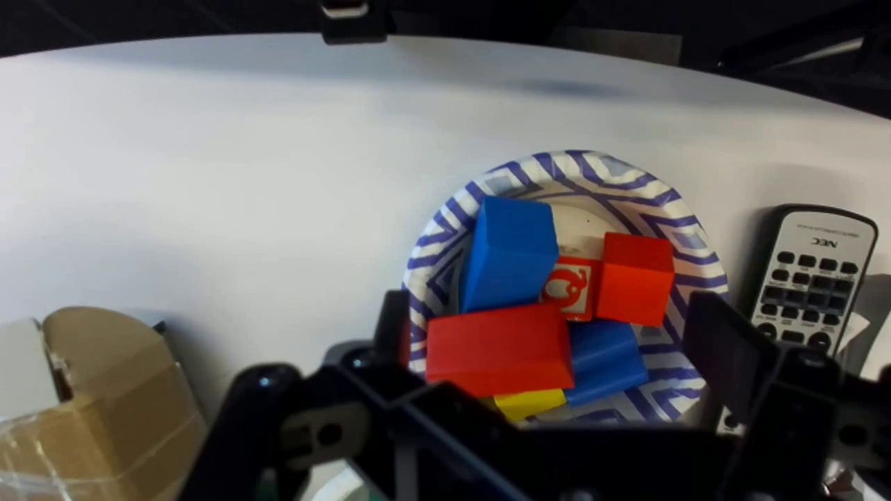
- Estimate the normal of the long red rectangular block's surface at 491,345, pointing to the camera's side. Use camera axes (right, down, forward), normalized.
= (-0.19, -0.47, -0.86)
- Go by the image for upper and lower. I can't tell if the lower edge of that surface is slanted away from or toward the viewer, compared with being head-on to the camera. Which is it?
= Toward
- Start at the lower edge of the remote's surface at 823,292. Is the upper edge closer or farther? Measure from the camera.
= Closer
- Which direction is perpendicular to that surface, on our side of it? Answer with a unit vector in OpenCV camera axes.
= (-0.04, 0.18, -0.98)
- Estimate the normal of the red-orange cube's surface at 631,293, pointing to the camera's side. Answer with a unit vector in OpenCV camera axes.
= (-0.25, 0.35, -0.90)
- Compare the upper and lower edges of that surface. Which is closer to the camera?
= The upper edge
